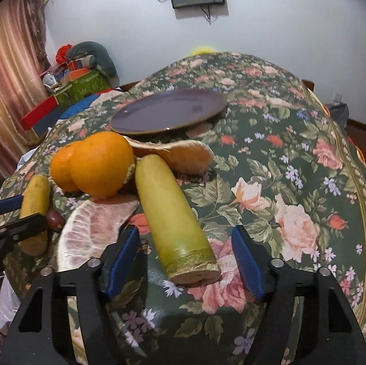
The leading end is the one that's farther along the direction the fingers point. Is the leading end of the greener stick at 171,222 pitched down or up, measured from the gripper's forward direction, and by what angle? Up by 30°
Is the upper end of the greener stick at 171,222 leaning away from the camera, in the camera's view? Yes
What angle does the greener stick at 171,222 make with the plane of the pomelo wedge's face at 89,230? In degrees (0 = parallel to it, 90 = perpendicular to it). 3°
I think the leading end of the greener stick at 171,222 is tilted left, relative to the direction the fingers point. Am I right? Yes
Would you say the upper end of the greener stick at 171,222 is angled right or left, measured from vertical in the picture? Left
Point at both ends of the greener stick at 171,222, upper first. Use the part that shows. 145,155 and 200,287
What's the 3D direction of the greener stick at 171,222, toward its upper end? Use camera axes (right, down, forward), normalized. x=-0.36, y=-0.65, z=0.67
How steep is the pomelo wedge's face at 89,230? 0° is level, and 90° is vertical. 25°
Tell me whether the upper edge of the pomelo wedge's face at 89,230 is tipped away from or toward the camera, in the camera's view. Away
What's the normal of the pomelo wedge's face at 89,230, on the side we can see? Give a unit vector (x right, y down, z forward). x=0.30, y=-0.73, z=-0.61
